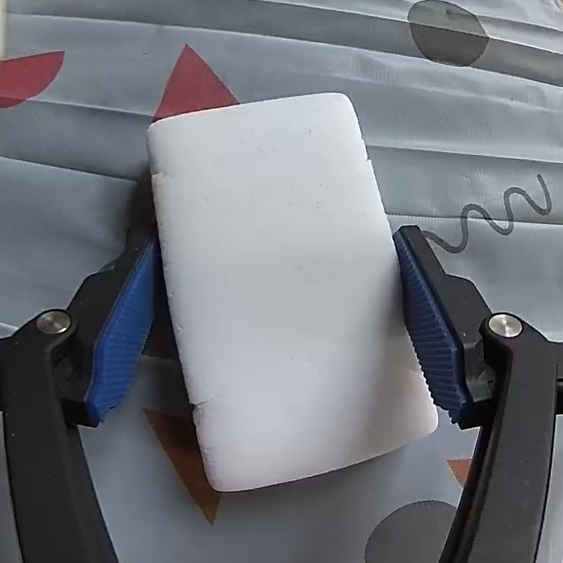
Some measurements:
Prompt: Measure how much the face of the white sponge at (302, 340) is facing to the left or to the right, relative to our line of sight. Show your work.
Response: Normal (right, down, forward): (0.09, -0.02, -1.00)
Result: 8° right.

